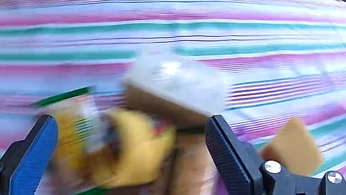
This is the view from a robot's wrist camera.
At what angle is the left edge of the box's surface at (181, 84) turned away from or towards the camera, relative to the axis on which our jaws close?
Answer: 0 deg
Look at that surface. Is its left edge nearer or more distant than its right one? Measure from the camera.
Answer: Nearer
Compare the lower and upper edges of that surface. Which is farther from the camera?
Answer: Upper
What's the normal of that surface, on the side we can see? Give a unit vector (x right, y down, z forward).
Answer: x=0.15, y=-0.47, z=-0.87
